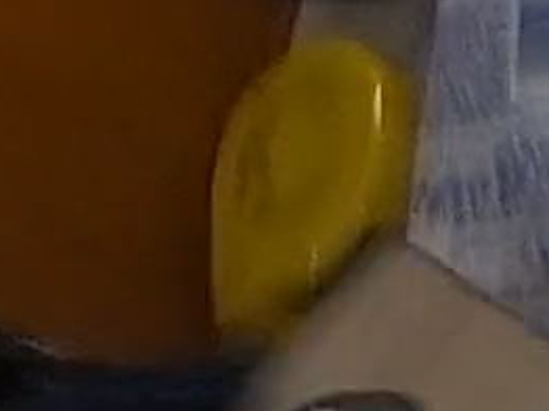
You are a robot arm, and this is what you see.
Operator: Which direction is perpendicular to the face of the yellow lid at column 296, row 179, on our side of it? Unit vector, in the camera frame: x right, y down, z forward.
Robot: [-0.72, -0.38, -0.58]
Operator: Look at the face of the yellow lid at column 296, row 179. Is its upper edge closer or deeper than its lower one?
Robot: Deeper
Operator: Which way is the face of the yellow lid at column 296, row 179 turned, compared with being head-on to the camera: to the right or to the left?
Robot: Left
